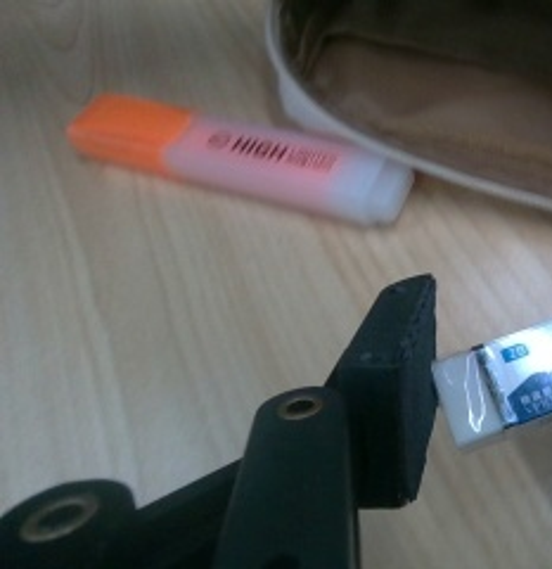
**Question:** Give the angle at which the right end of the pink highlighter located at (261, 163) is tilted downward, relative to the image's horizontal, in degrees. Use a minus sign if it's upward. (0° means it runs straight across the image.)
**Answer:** 13

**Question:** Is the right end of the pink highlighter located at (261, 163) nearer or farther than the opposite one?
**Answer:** Nearer.

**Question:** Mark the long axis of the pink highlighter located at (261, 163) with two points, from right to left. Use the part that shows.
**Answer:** (408, 197) and (70, 118)

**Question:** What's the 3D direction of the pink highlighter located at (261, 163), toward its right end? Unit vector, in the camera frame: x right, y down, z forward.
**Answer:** (0.81, 0.25, -0.54)

